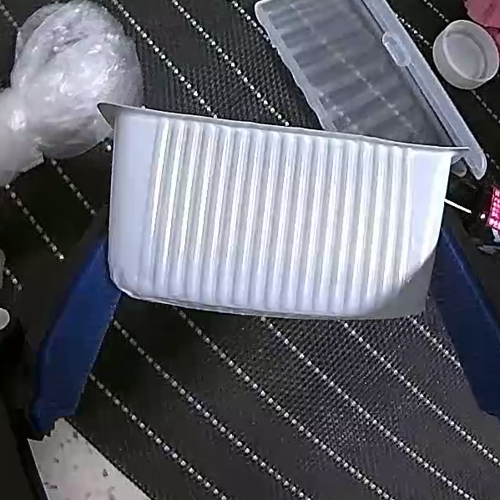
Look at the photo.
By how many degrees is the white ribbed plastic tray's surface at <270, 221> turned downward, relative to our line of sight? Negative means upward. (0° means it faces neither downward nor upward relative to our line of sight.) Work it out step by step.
Normal (right, down, forward): x=0.04, y=0.13, z=-0.99
Result: 5
